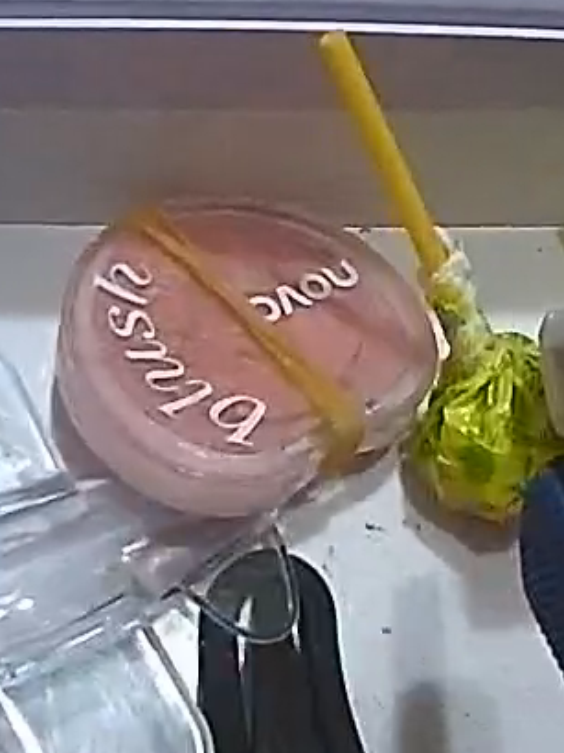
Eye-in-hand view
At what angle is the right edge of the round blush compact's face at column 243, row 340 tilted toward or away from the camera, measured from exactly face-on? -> 11° away from the camera
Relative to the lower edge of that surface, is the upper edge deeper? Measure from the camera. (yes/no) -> yes
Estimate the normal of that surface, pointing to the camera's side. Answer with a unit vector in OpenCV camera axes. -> (0.19, -0.49, -0.85)
